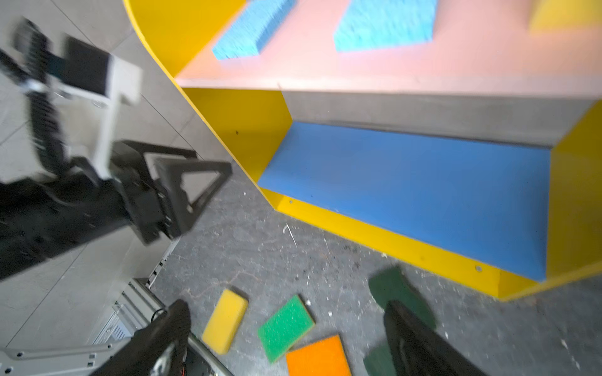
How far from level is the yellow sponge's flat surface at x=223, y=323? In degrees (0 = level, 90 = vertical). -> 2 degrees
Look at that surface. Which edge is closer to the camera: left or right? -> the right edge
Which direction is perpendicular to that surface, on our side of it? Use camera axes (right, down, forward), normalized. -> (-0.26, -0.52, -0.81)
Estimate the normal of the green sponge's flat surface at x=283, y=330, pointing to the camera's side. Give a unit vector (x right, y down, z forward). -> (-0.30, -0.52, -0.80)
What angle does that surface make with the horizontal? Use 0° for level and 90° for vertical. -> 0 degrees
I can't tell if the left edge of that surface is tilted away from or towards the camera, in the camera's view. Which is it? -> away from the camera
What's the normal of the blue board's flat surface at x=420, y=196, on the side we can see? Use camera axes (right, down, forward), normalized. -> (-0.30, -0.52, -0.80)
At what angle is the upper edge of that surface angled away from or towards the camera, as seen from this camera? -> 30 degrees away from the camera
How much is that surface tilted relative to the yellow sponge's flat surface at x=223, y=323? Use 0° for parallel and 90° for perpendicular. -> 2 degrees
